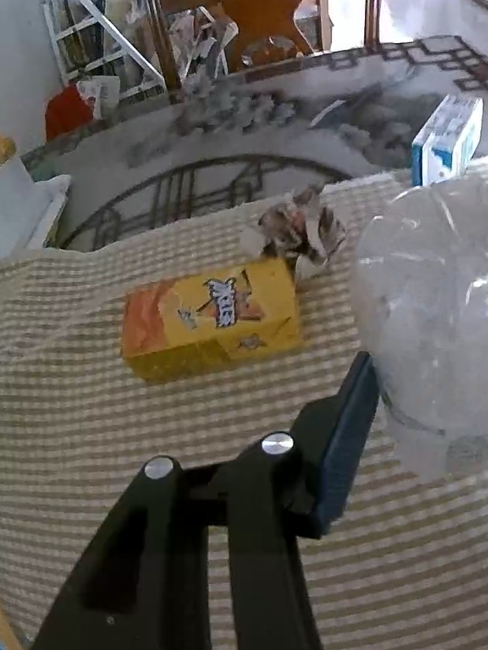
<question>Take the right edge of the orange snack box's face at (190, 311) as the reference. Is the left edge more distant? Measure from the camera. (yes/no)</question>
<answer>yes</answer>
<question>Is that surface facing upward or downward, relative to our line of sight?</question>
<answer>up</answer>
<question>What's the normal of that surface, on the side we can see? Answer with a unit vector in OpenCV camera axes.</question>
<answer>(-0.30, -0.50, -0.81)</answer>
